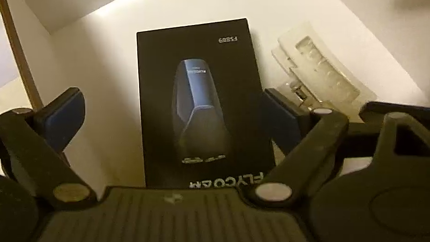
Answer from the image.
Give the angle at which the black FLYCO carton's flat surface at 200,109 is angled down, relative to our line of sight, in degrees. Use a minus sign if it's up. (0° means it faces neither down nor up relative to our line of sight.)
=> -17
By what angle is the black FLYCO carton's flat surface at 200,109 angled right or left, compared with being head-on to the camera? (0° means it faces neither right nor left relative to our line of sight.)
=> 0 degrees
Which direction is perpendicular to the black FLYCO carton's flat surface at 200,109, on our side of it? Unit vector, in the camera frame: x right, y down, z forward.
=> (0.04, -0.26, -0.96)
